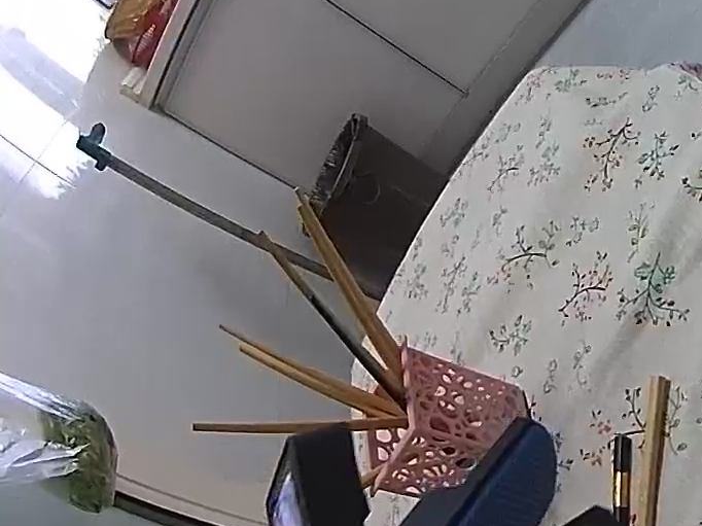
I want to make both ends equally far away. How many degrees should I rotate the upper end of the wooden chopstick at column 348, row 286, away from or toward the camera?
turn it 13° away from the camera

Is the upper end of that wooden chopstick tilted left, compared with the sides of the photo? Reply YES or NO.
YES

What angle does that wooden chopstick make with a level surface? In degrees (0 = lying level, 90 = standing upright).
55°

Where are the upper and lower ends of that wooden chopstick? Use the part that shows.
column 296, row 192 and column 406, row 376

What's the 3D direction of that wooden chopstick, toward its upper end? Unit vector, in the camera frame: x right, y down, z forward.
(-0.53, -0.83, -0.19)

